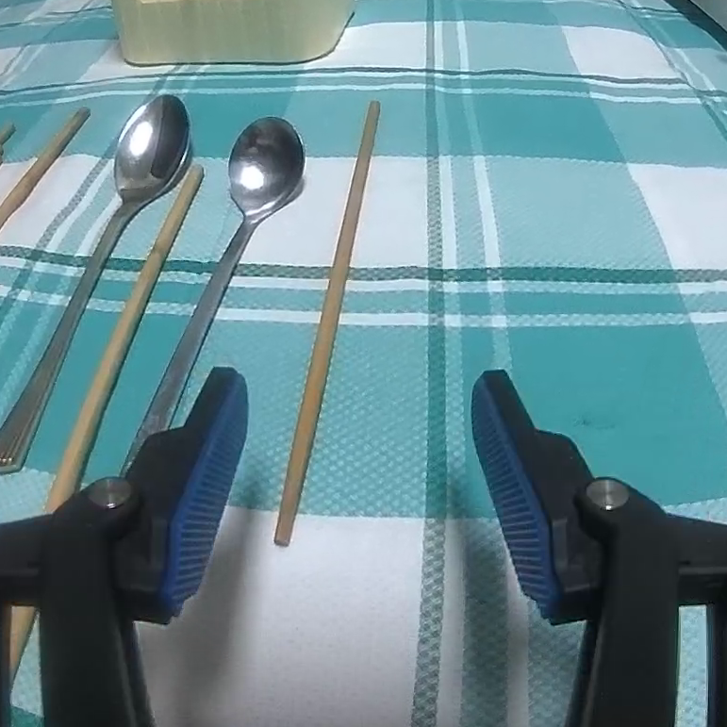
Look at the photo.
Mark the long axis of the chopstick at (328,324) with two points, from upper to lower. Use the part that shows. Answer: (376,100) and (281,546)
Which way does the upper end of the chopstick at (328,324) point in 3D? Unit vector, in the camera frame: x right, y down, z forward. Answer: (0.12, -0.80, 0.59)
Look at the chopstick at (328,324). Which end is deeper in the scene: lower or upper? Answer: Upper.
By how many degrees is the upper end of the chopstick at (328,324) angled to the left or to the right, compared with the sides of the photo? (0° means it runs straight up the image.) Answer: Right by 12 deg.
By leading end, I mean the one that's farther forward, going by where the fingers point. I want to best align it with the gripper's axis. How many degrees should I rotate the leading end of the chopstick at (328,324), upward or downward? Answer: Turn it down by 25 deg.
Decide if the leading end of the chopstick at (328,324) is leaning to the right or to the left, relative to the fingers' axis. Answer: Right.
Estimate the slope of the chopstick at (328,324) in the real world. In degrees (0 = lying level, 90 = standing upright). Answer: 1 deg.
